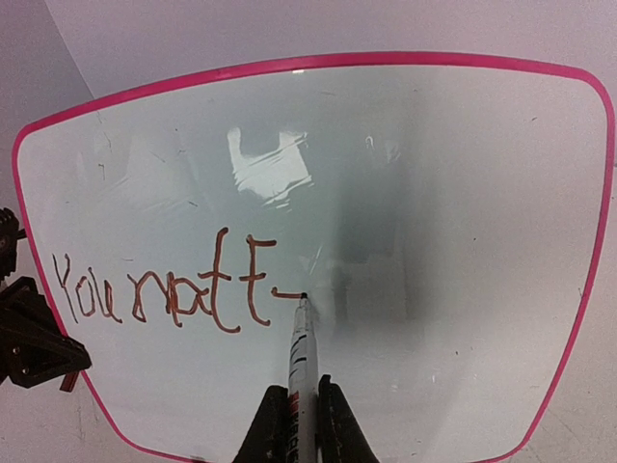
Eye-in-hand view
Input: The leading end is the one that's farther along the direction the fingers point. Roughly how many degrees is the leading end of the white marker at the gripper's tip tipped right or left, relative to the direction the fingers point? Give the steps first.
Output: Ends: upper [304, 293]; lower [303, 462]
Axis, lower to upper (right, down, forward): x=-0.01, y=-0.16, z=0.99
Fingers: x=-0.02, y=-0.44, z=0.90
Result: 1° right.
